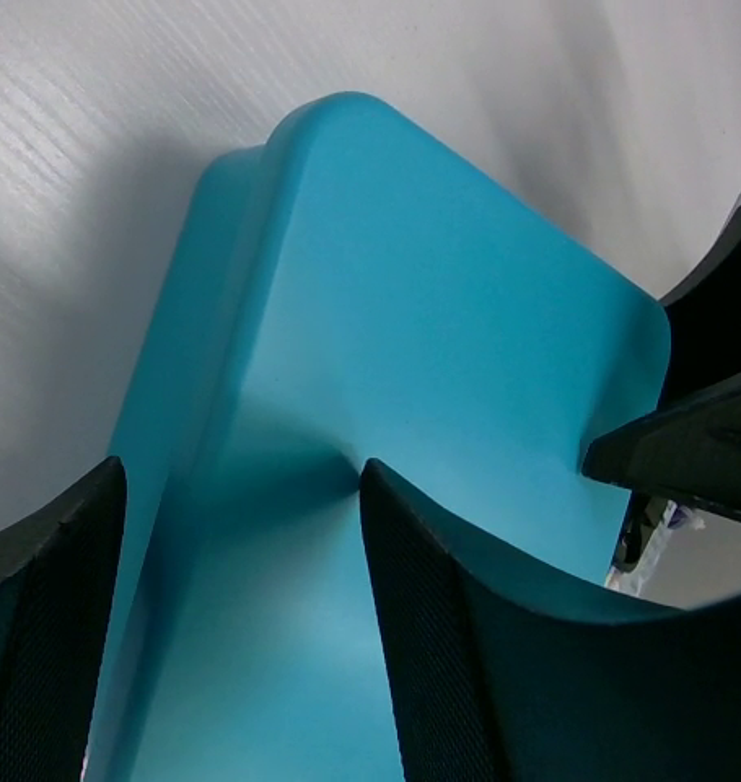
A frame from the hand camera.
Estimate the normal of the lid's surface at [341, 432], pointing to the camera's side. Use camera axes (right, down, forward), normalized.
x=0.68, y=0.15, z=-0.72
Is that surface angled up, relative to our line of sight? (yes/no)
No.
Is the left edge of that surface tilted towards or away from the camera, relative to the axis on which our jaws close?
Towards.
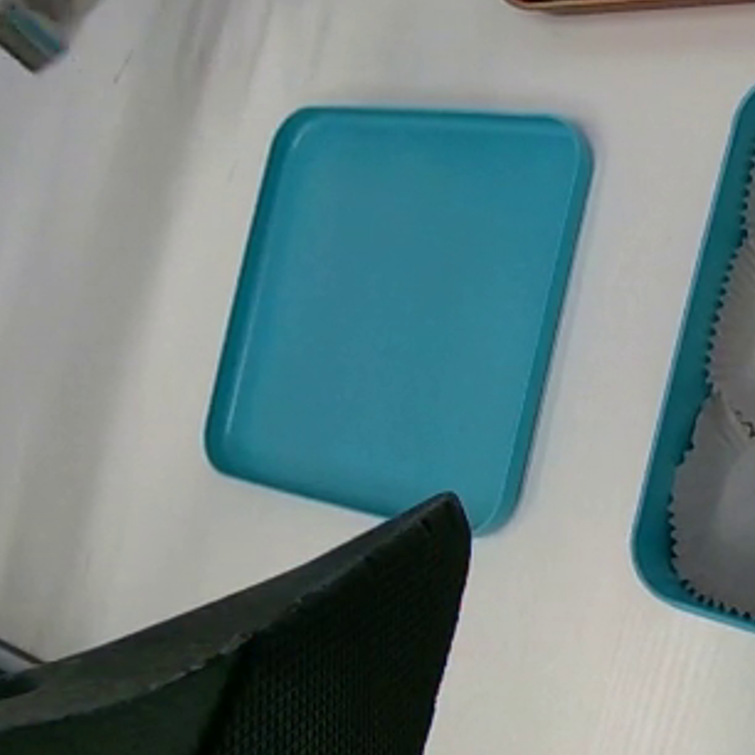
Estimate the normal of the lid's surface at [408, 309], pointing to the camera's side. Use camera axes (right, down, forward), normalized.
x=-0.70, y=-0.16, z=-0.70
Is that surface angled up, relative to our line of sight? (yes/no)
Yes.
